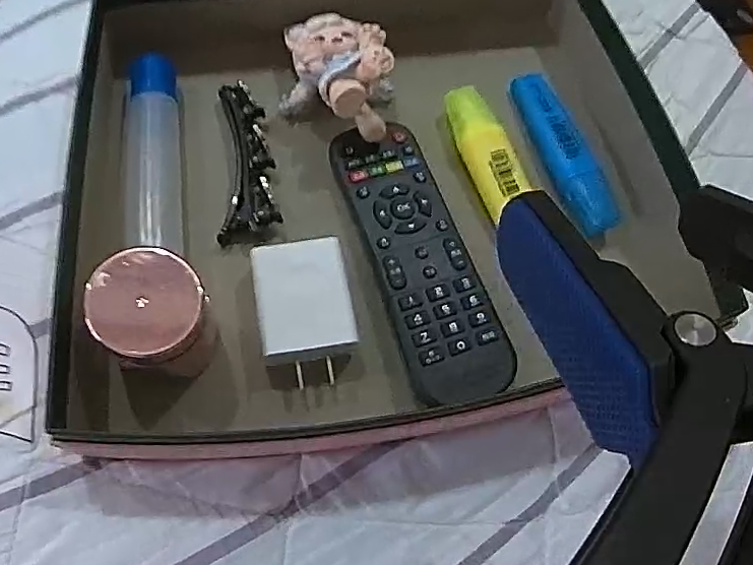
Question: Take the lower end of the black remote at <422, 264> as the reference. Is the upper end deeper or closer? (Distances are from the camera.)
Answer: Deeper.

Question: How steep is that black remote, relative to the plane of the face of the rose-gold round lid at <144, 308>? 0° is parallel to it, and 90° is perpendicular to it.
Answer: 4 degrees.

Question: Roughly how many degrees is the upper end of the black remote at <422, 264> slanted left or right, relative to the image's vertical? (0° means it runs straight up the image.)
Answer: Left by 21 degrees.

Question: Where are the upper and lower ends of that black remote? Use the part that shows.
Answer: <367, 123> and <473, 405>

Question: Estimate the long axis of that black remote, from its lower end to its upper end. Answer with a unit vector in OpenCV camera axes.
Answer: x=-0.30, y=-0.89, z=0.35

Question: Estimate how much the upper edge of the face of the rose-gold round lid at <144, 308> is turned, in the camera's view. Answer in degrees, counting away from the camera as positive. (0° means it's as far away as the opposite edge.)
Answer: 18

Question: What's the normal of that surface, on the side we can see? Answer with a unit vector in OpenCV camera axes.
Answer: x=0.14, y=-0.34, z=-0.93

